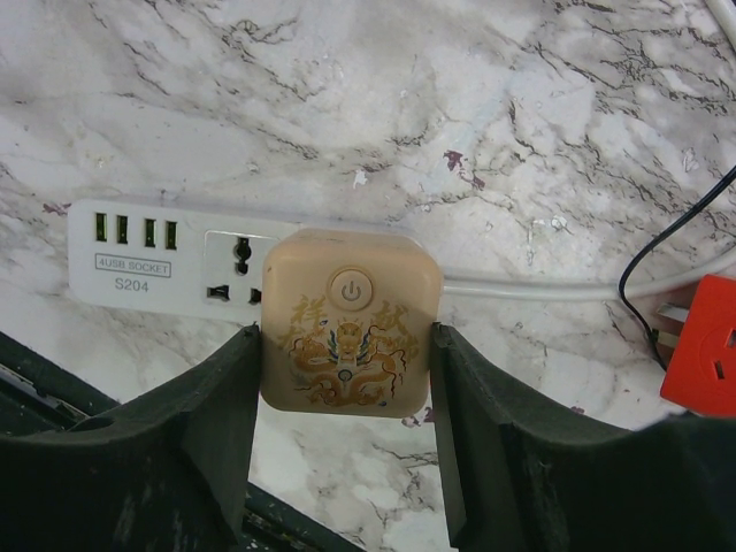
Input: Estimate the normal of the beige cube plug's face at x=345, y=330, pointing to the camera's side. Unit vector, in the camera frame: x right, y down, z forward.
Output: (0.03, 0.13, -0.99)
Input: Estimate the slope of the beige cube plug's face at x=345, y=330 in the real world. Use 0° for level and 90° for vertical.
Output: 5 degrees
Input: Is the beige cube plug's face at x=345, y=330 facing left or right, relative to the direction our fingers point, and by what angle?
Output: 3 degrees right
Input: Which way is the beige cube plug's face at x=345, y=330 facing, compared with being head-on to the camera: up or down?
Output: Down
